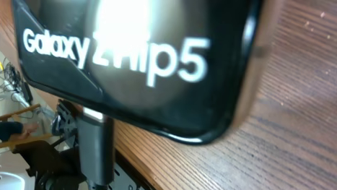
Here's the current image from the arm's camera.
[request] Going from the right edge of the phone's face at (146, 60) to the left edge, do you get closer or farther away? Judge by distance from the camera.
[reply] Farther away
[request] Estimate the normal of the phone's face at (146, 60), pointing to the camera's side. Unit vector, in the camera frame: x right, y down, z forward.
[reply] [-0.47, 0.14, -0.87]
